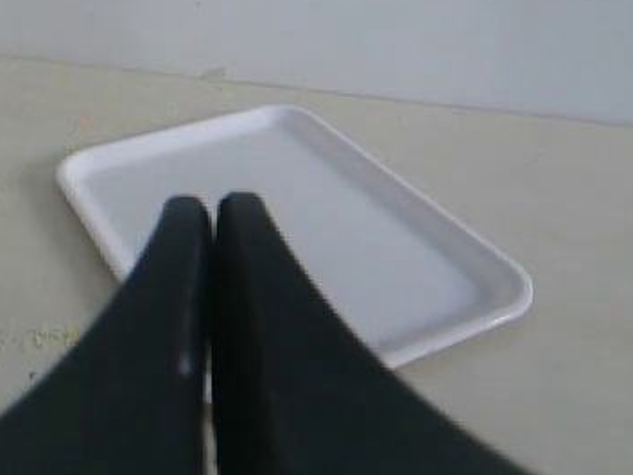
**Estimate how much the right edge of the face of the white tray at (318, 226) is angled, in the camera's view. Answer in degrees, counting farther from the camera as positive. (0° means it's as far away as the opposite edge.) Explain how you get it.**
Normal (right, down, forward): (0.04, -0.83, -0.56)
Result: 4

